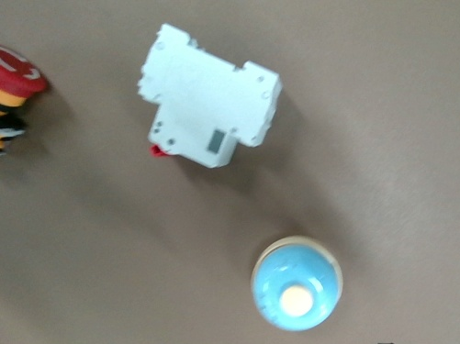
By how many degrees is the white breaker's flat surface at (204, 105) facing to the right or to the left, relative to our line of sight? to the left by 16°
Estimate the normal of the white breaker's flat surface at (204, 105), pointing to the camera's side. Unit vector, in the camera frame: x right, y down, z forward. x=-0.21, y=0.07, z=-0.98
